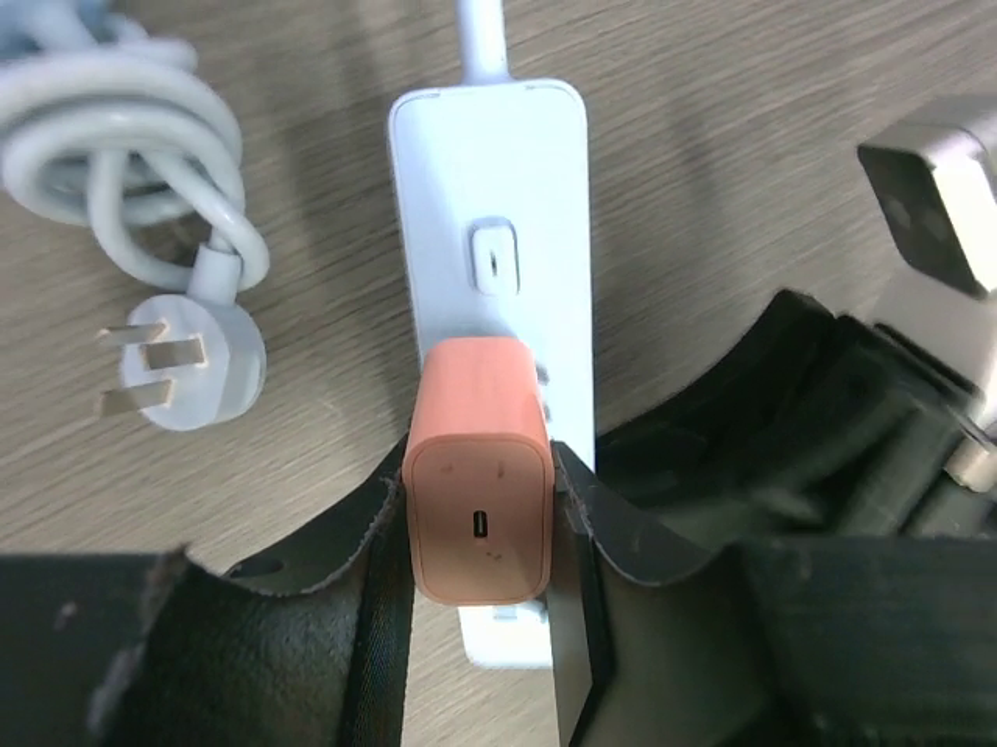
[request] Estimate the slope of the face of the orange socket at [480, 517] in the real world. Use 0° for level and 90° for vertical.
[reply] 23°
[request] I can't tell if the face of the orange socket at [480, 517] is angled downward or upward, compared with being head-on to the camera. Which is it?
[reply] downward
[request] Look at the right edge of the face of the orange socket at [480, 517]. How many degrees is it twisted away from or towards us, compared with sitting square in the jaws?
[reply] 0°
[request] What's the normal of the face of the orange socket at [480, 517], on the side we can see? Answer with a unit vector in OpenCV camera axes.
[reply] (0.01, 0.35, -0.94)
